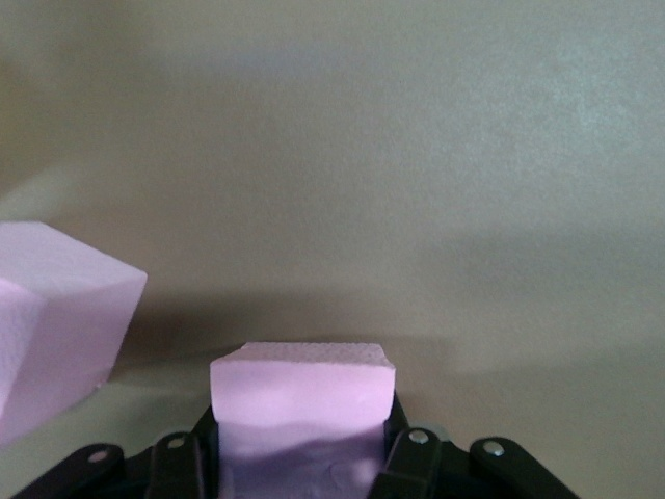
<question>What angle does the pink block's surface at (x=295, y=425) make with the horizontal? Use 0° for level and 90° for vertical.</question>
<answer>5 degrees</answer>
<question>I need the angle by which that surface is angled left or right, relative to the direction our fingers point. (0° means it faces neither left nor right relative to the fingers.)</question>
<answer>left by 3 degrees</answer>
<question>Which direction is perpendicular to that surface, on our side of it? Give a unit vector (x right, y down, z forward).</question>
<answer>x=-0.05, y=-0.01, z=-1.00</answer>
